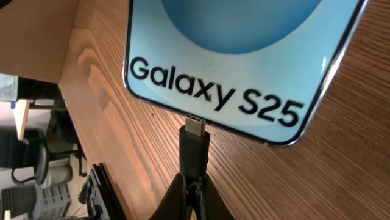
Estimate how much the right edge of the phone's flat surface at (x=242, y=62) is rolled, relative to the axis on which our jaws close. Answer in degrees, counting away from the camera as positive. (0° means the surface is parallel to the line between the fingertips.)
-20

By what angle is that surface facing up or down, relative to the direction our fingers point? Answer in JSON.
{"direction": "up", "degrees": 8}

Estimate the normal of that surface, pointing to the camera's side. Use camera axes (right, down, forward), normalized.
[-0.34, 0.27, -0.90]

